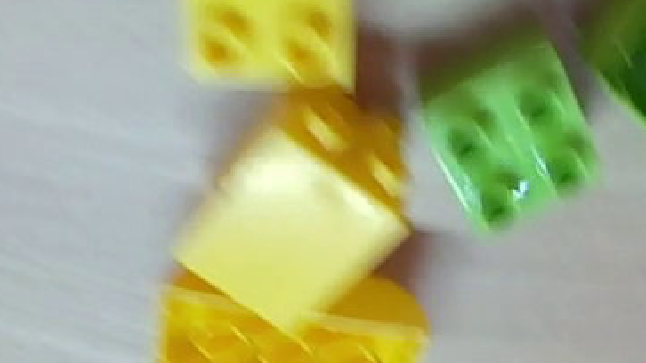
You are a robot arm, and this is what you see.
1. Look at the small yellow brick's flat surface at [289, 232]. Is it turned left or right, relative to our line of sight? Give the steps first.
Normal (right, down, forward): [-0.08, 0.51, -0.86]
Result: left
